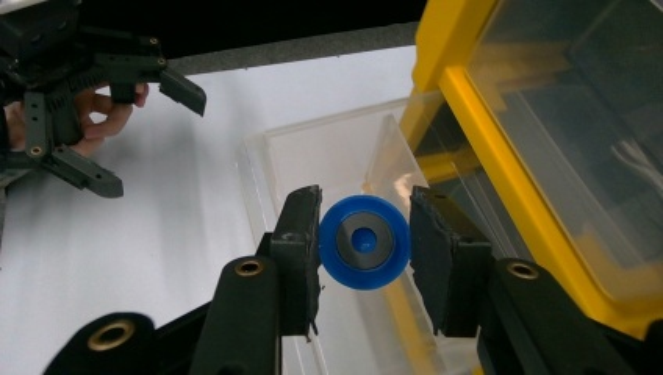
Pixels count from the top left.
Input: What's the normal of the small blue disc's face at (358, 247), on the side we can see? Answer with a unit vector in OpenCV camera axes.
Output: (-0.10, -0.23, -0.97)
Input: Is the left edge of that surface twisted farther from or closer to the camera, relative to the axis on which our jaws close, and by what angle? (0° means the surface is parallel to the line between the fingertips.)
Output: farther by 6°
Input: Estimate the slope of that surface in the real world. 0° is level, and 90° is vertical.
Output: 18°
